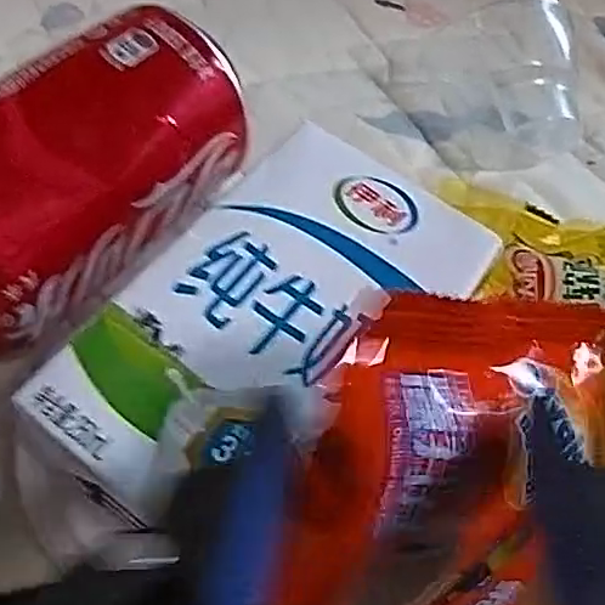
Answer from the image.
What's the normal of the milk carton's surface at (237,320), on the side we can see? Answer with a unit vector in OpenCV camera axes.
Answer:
(0.16, -0.49, -0.86)
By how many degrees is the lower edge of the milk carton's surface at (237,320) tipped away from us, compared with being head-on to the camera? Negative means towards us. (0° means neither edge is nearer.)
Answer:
-28
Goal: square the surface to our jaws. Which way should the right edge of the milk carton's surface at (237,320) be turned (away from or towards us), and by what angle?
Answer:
turn it 15° towards us
